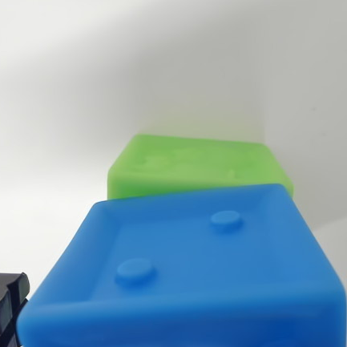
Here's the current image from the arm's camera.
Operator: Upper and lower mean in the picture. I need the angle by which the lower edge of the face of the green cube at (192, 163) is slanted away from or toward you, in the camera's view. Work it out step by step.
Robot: Normal (right, down, forward): [0.06, -0.95, -0.31]
Result: 73° toward.
